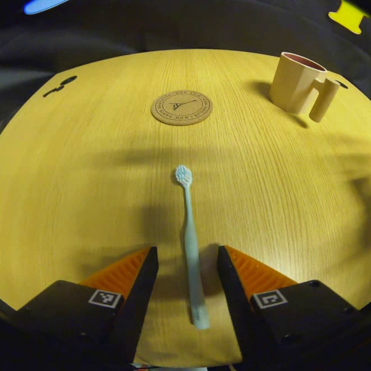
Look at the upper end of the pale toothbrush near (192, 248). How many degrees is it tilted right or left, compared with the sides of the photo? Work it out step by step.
Ends: upper (184, 164); lower (200, 329)
Result: Left by 5 degrees
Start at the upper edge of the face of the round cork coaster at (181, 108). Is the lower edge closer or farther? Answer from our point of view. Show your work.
Normal (right, down, forward): x=-0.02, y=-0.42, z=-0.91
Result: Closer
